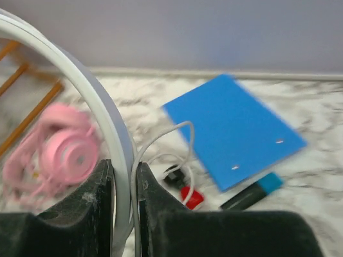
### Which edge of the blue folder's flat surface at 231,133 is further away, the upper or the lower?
upper

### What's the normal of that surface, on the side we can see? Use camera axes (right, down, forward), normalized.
(-0.20, -0.59, -0.78)

